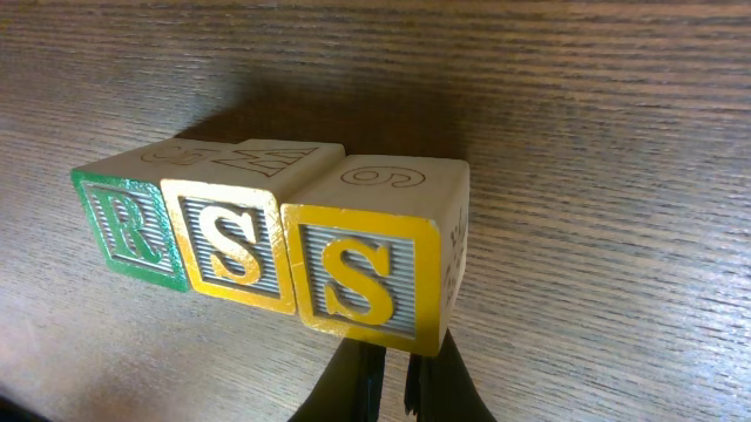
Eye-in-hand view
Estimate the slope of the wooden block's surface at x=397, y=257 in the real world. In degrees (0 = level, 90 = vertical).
1°
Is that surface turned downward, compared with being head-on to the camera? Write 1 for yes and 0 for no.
1
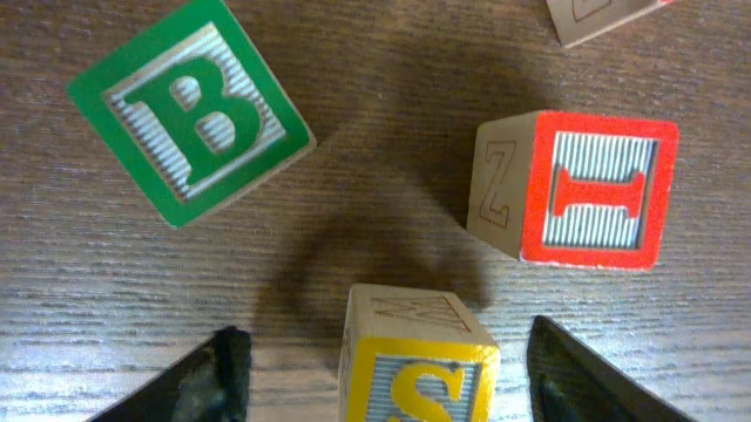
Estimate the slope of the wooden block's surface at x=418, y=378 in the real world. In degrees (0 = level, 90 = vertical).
3°
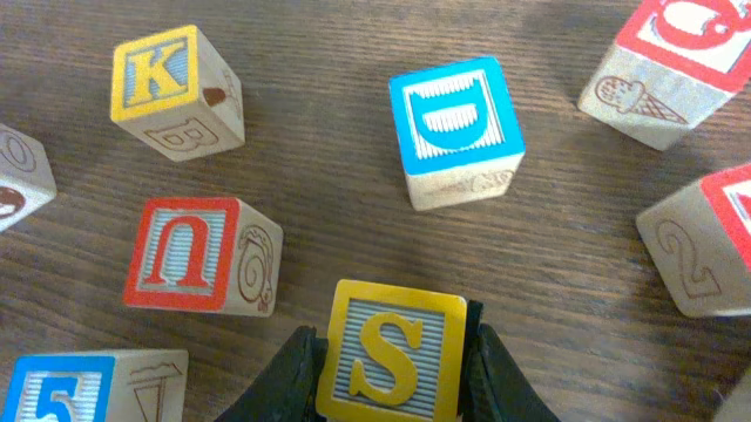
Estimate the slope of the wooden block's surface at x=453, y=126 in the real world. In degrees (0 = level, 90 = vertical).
2°
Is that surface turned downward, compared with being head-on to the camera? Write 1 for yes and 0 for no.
0
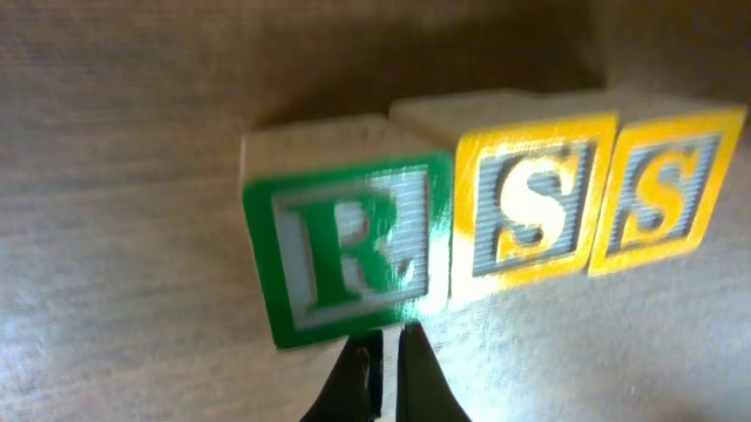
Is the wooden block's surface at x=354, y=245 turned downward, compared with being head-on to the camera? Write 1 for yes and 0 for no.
1
